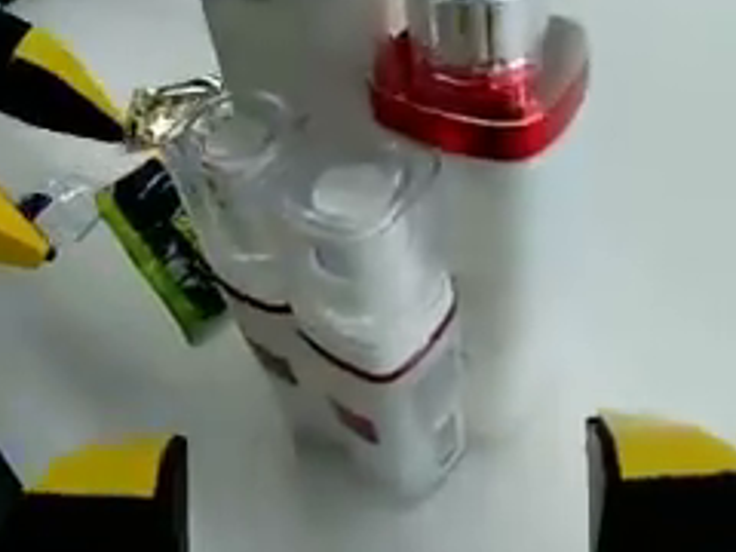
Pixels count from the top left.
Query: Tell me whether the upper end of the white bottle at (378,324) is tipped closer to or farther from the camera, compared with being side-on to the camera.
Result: Closer to the camera.
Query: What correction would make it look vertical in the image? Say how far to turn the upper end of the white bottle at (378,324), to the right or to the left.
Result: Turn it 11° to the right.
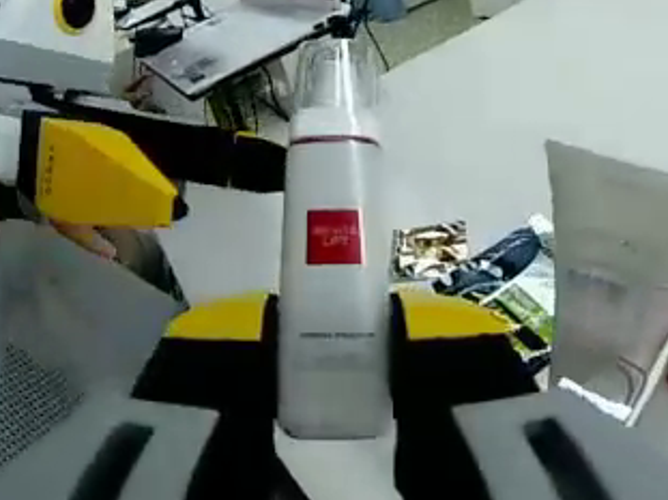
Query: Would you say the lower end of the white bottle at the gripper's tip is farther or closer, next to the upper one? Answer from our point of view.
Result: Closer.
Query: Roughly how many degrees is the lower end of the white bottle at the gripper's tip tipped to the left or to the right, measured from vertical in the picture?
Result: 1° to the left.
